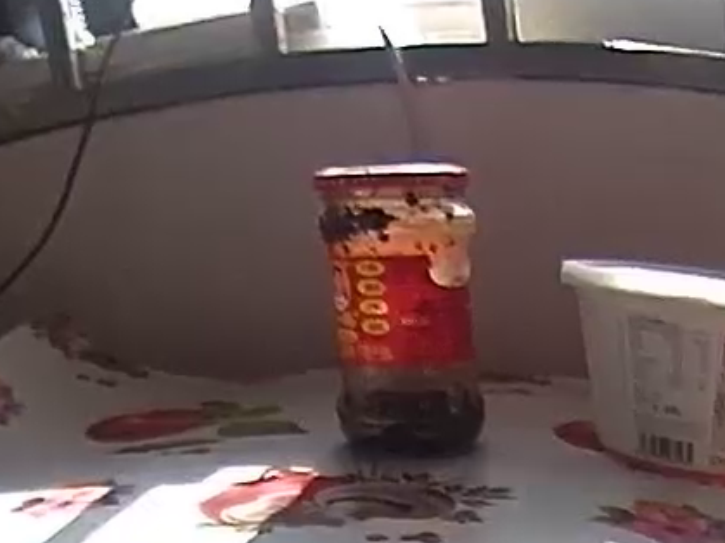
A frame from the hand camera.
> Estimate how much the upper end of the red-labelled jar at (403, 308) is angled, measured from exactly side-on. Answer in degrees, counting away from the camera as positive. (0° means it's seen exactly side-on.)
-8
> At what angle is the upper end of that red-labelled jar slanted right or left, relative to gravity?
1° left
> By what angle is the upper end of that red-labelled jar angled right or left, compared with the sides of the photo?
6° left
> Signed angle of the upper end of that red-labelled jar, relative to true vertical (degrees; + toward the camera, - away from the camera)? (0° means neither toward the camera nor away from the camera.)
0
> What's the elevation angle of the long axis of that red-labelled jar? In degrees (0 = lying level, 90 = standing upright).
89°
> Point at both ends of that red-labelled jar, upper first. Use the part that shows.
(386, 163) and (417, 456)
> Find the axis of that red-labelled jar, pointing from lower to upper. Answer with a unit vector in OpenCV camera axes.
(-0.09, -0.99, -0.10)
